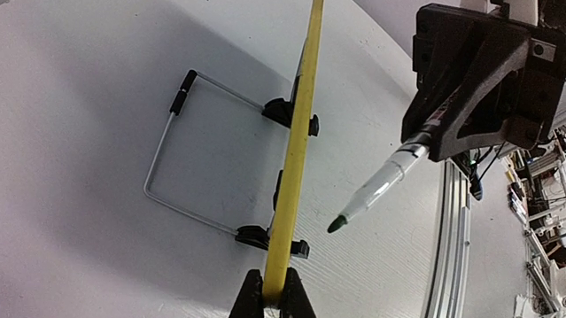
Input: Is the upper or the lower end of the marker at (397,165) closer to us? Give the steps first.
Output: Ends: lower (329,234); upper (458,91)
Axis, upper to lower (right, down, forward): [-0.74, 0.59, -0.32]
Result: lower
